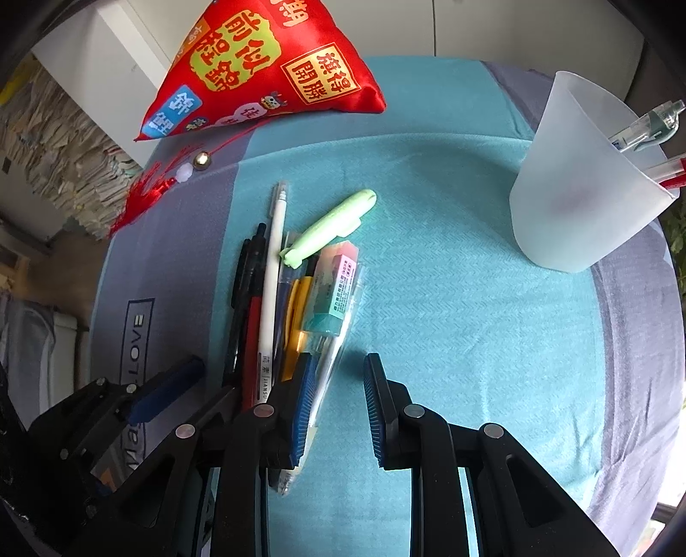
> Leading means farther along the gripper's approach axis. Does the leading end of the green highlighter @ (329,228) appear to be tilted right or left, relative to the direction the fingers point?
Right
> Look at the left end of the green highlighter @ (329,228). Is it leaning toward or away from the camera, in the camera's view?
Toward
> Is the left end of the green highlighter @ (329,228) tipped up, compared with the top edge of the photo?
No
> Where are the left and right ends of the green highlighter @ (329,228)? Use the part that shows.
(284,264) and (375,193)
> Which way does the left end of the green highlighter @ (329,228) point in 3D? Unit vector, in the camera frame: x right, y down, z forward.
x=-0.73, y=0.64, z=-0.24
